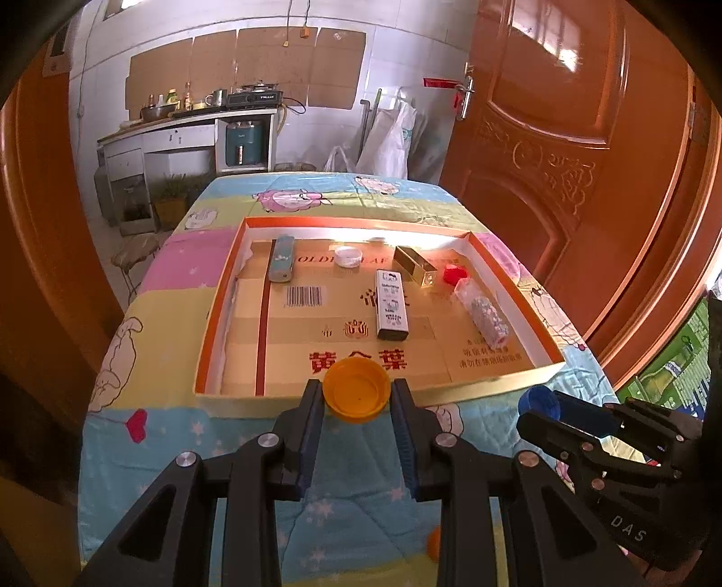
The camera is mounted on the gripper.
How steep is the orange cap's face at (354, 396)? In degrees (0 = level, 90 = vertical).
11°.

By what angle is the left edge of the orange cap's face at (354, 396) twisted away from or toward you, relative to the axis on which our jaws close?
2° toward.

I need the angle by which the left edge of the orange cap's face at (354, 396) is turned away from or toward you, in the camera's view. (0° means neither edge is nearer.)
2° toward.

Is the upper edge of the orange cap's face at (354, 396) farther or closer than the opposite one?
Farther.

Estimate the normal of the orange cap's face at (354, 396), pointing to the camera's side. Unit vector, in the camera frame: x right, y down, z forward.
[0.05, -0.65, -0.76]

